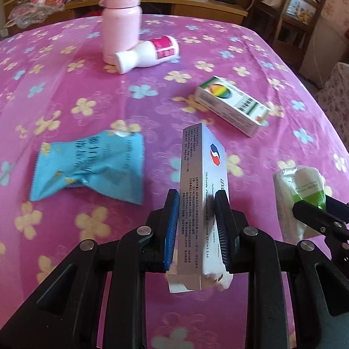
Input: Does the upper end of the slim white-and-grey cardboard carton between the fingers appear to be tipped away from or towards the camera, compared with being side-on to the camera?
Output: Away
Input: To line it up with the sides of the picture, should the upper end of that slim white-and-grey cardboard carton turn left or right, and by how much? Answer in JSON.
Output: {"turn": "left", "degrees": 3}
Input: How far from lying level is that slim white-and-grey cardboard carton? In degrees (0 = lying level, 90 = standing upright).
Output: 4°
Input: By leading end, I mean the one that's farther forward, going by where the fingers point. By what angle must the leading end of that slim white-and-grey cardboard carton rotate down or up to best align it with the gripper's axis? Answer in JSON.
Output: {"turn": "down", "degrees": 44}
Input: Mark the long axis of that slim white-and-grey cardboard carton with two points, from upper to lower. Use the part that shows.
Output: (204, 123) and (195, 294)
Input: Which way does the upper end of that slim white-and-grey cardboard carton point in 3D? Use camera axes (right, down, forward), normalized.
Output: x=0.11, y=-0.91, z=0.40
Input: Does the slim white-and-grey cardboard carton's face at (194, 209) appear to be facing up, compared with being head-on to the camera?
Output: Yes
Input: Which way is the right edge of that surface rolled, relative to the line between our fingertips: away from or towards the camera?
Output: Towards
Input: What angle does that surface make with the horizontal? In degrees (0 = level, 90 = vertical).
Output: 34°
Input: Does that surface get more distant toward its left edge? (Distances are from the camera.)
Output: Yes
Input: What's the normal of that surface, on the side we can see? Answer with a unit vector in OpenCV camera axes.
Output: x=-0.47, y=-0.36, z=-0.81
